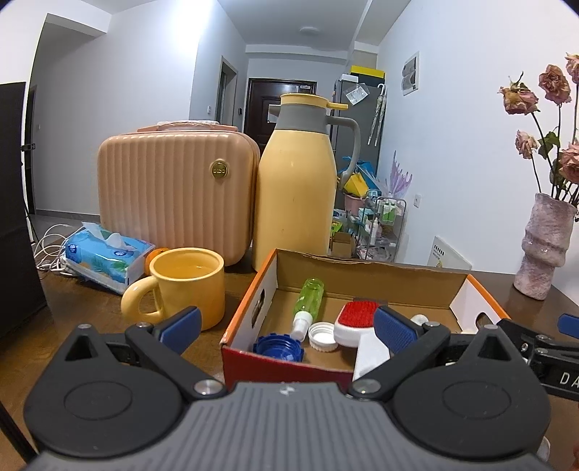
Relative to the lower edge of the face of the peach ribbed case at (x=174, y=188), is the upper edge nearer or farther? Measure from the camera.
nearer
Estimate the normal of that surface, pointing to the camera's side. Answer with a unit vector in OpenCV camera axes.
(-0.01, 0.32, -0.95)
